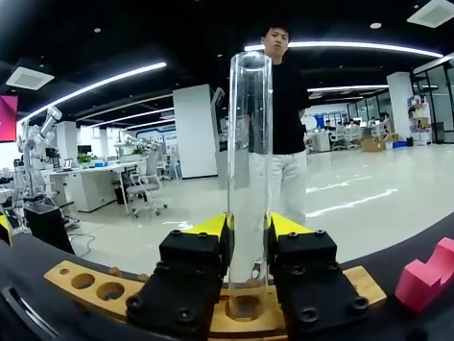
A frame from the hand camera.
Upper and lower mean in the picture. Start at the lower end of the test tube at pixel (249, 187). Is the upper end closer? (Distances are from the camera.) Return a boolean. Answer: True
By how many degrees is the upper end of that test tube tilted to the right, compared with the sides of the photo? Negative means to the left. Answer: 0
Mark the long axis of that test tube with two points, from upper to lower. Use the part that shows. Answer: (250, 52) and (249, 320)
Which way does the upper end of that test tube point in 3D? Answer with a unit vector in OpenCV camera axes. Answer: (0.00, -1.00, -0.09)
